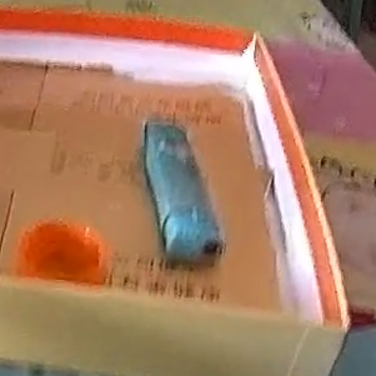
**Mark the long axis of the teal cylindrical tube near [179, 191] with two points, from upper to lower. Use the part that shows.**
[158, 118] and [199, 264]

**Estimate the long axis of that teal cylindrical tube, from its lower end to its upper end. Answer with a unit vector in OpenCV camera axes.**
[-0.16, -0.58, 0.79]

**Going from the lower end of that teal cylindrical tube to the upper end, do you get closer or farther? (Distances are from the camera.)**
farther

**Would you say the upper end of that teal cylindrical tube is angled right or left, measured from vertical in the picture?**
left

